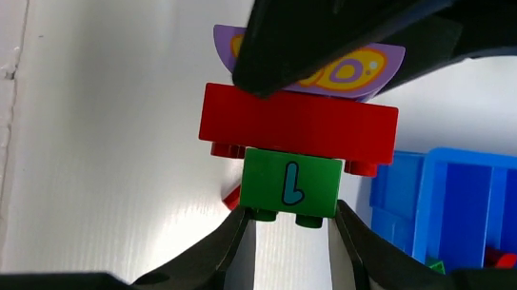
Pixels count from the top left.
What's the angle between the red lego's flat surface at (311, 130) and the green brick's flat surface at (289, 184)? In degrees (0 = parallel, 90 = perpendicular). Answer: 1°
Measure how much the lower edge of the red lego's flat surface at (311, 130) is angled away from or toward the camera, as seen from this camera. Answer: Toward by 3°
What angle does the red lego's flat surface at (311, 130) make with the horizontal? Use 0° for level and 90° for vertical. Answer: 20°
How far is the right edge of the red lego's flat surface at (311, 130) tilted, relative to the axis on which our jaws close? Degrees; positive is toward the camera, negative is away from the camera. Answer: 0
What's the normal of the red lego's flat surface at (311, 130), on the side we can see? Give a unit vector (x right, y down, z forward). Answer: (-0.10, -0.02, -0.99)
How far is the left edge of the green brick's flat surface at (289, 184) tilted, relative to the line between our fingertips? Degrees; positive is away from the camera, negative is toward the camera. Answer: 0
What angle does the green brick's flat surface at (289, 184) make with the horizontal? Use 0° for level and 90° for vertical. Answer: 20°
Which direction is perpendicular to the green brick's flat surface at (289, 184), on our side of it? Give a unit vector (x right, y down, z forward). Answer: (-0.11, 0.01, -0.99)
